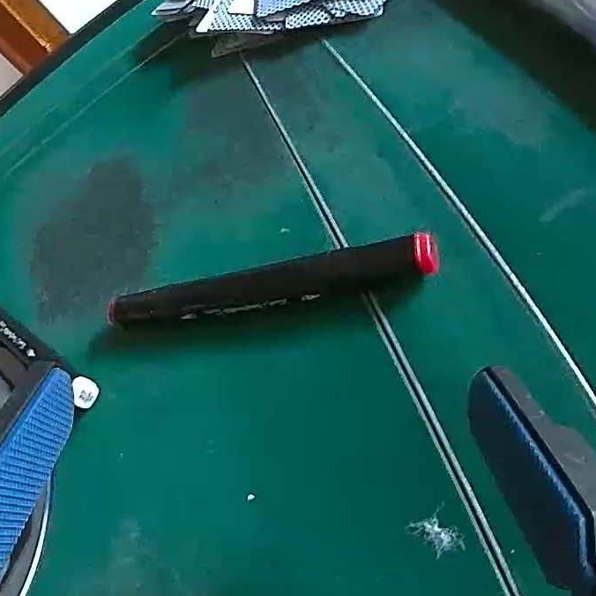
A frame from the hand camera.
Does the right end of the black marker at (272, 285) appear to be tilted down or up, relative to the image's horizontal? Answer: Up
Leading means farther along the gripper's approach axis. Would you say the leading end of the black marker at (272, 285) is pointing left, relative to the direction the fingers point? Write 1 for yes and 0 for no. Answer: 1
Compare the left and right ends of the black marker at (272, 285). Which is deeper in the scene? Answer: The left end
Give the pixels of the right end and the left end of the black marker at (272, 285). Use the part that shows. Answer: (436, 251) and (107, 315)
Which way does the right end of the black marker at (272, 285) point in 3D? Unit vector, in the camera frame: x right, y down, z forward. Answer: [0.89, -0.16, -0.42]
